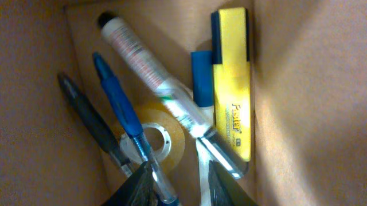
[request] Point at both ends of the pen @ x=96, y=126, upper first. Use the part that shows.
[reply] x=59, y=73 and x=130, y=175
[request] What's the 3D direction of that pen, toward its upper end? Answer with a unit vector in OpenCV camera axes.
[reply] x=-0.48, y=-0.85, z=-0.22
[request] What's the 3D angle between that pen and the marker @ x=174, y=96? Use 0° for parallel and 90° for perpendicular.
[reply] 12 deg.
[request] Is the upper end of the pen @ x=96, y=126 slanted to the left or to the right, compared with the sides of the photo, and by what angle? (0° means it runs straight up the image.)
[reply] Left by 35 deg.
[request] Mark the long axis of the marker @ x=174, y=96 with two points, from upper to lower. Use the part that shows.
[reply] x=102, y=13 and x=242, y=176
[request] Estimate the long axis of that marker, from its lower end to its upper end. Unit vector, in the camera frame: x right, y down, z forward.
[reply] x=-0.65, y=-0.75, z=-0.12
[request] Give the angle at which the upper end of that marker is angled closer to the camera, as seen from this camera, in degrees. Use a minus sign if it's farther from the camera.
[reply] 5
